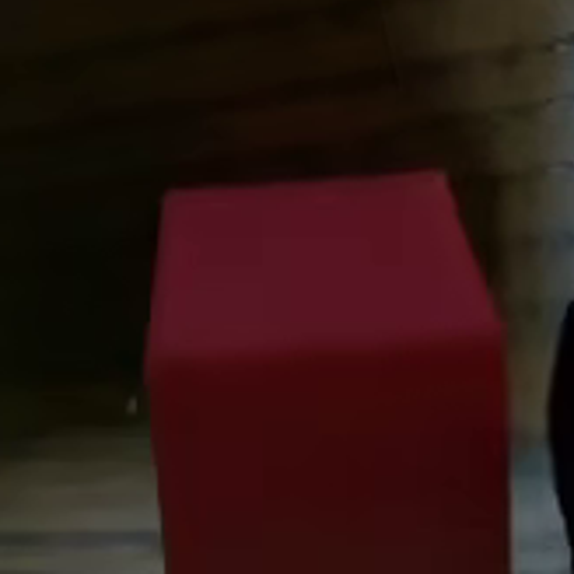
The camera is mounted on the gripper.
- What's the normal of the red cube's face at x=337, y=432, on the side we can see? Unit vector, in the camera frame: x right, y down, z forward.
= (0.06, 0.38, -0.92)
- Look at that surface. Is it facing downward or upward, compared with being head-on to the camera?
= Down
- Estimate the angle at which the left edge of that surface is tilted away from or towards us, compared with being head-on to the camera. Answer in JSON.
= {"direction": "towards", "degrees": 7}
